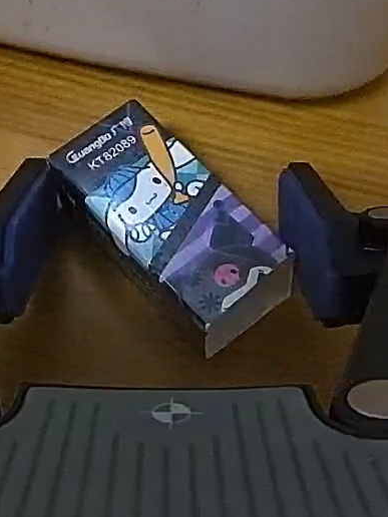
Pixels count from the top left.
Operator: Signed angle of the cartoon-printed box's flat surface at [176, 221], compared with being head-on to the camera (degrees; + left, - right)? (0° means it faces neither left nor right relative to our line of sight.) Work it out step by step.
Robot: Normal (right, down, forward): (-0.02, -0.40, -0.92)
Result: 3
